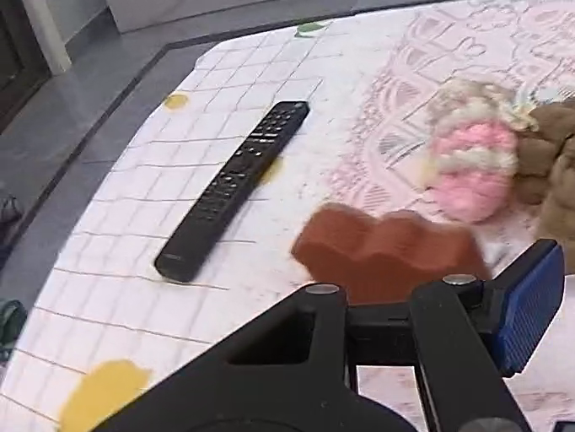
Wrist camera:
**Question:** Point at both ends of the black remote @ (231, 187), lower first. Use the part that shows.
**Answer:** (167, 281) and (302, 97)

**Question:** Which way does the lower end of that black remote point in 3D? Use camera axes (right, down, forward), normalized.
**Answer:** [-0.49, 0.70, -0.52]

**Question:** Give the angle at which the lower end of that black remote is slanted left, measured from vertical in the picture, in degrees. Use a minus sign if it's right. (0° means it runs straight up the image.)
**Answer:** 36

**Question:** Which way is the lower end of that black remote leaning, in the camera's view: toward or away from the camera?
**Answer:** toward

